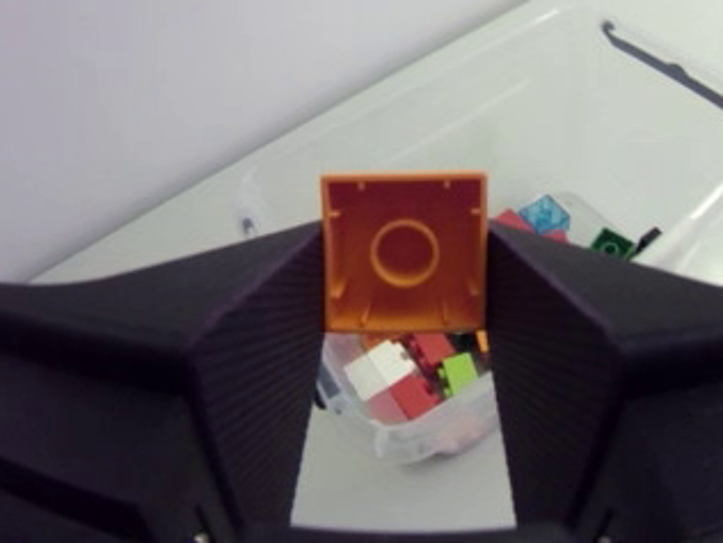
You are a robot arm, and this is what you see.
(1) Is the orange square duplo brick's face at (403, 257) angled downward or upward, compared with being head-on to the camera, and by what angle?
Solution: down by 12 deg
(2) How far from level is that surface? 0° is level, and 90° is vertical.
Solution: 47 deg
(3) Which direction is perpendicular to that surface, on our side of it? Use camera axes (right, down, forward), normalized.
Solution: (-0.10, 0.24, -0.97)
